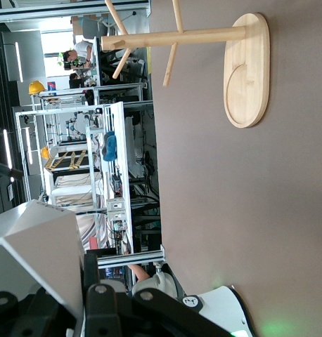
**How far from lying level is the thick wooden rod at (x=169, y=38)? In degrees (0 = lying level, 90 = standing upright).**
88 degrees.

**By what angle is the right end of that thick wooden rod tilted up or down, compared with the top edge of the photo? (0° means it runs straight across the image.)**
4 degrees up.

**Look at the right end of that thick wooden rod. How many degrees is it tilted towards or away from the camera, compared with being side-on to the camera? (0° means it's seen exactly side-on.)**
21 degrees away.

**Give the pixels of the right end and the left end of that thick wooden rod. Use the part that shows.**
(x=245, y=34) and (x=101, y=42)

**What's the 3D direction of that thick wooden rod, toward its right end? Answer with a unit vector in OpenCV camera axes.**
(0.95, -0.10, 0.29)

